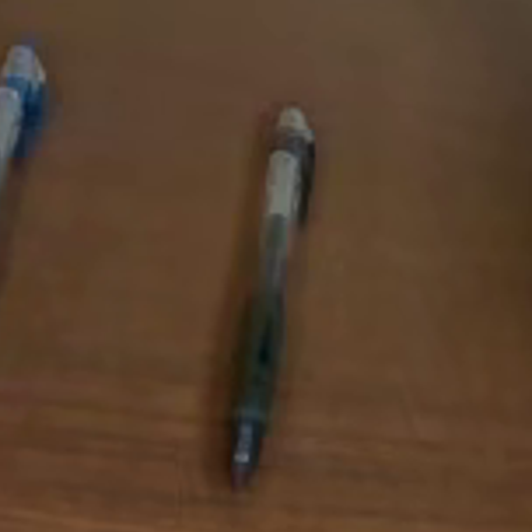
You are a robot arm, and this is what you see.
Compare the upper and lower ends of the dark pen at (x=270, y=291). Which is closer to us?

lower

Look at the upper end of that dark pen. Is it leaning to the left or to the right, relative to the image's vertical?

right

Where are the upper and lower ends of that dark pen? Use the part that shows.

(x=299, y=110) and (x=238, y=488)

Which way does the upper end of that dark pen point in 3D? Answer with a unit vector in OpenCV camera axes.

x=0.12, y=-0.73, z=0.67

